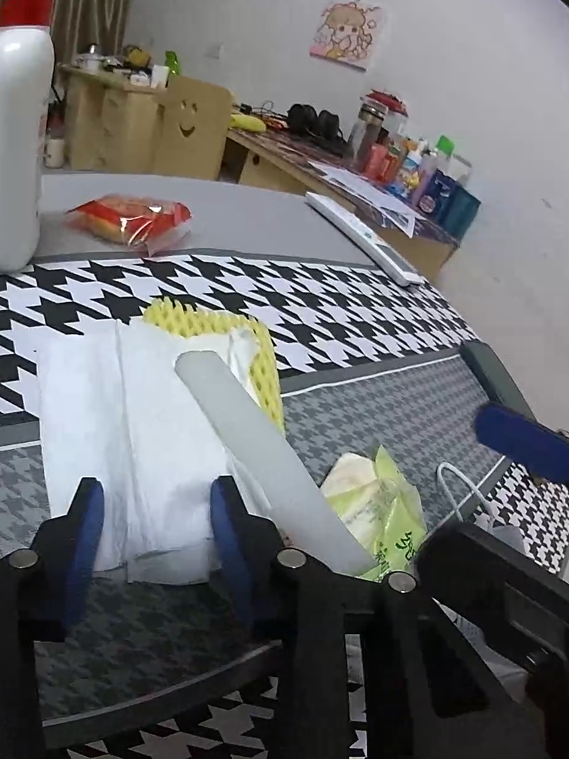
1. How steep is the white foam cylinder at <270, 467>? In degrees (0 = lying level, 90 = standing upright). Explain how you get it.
Ends: upper <185, 352>; lower <350, 583>
Axis, lower to upper (right, down, forward): [-0.62, -0.70, 0.36]
Up: [0.44, -0.64, -0.63]
Result: 3°.
